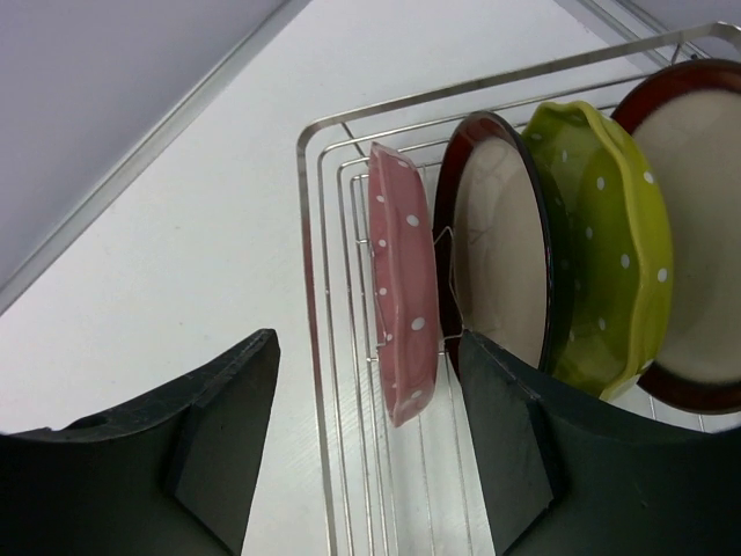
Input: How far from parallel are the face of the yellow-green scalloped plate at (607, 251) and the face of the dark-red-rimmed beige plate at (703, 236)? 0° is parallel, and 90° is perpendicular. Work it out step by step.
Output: Normal (right, down, forward): (-1.00, 0.06, 0.03)
Other normal: (-0.99, 0.04, -0.10)
Result: 8 degrees.
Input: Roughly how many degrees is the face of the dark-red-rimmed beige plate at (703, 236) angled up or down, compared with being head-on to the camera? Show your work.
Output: Normal (right, down, forward): (-0.99, 0.04, -0.10)
Result: 1 degree down.
